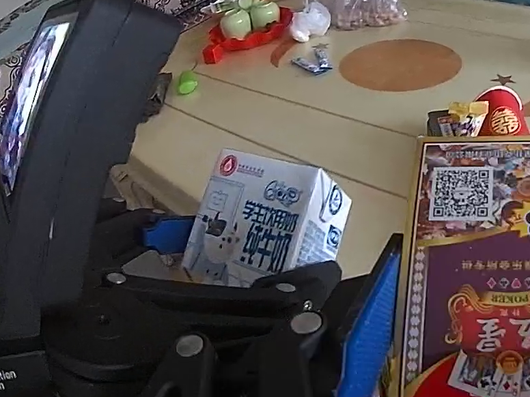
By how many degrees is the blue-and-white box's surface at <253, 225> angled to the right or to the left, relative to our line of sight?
Left by 34°
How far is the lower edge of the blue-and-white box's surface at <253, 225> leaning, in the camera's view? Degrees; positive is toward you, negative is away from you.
20
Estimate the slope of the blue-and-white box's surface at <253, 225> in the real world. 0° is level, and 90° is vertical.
26°
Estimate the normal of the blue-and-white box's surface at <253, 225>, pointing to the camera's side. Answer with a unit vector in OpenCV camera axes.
[-0.51, -0.34, -0.79]
